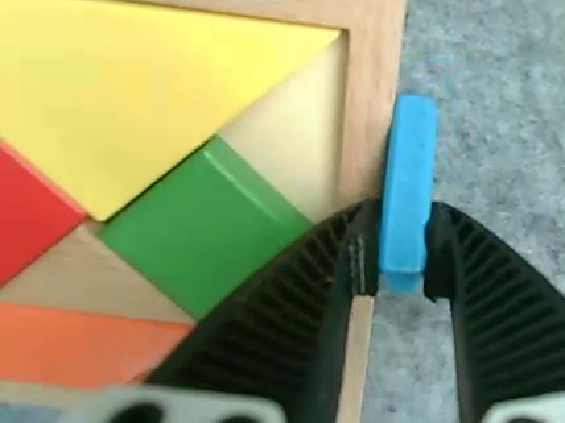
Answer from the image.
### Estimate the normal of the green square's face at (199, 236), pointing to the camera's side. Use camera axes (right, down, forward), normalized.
[-0.25, 0.48, -0.84]

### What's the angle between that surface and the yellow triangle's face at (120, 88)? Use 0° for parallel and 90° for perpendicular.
5°

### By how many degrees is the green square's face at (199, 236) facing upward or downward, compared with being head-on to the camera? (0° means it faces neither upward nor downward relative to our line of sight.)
33° down

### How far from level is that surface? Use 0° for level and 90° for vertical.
4°

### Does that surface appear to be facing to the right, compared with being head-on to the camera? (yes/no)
no

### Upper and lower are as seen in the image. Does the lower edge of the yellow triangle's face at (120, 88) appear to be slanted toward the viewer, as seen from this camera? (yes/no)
no

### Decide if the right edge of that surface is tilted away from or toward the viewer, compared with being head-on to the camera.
toward

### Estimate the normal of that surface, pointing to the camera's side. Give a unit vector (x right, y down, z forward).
[-0.20, 0.54, -0.81]

